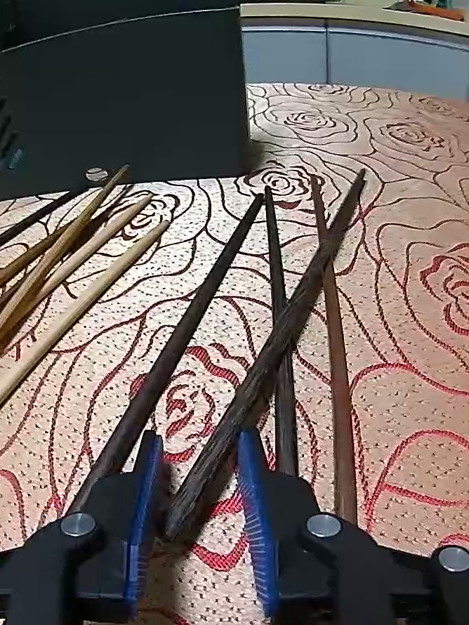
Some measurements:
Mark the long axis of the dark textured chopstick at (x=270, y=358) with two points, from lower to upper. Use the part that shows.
(x=164, y=539) and (x=366, y=171)

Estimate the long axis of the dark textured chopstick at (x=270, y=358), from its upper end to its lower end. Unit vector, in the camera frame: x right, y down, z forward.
[-0.42, 0.61, -0.67]

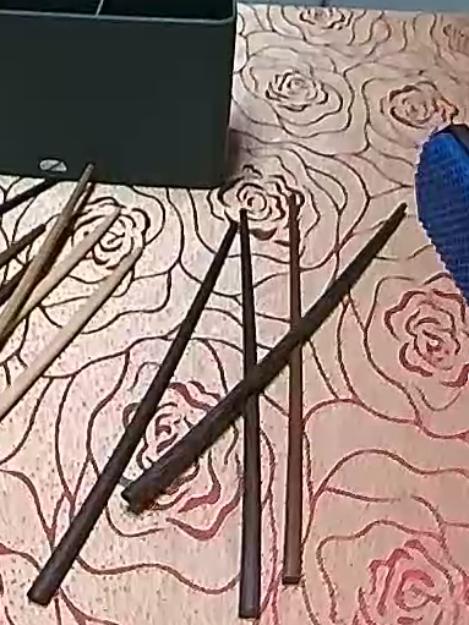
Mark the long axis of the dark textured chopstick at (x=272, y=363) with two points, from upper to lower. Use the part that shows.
(x=404, y=207) and (x=127, y=505)

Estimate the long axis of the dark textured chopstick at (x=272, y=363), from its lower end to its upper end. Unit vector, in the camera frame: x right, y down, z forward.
[0.55, -0.54, 0.64]

